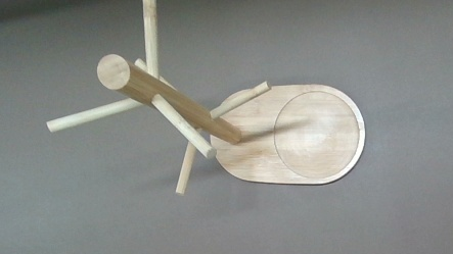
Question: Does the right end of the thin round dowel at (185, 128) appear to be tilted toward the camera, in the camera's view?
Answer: Yes

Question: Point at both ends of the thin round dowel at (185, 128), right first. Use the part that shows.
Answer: (214, 156) and (153, 97)

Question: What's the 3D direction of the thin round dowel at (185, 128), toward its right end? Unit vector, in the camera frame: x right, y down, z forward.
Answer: [0.58, 0.54, -0.61]

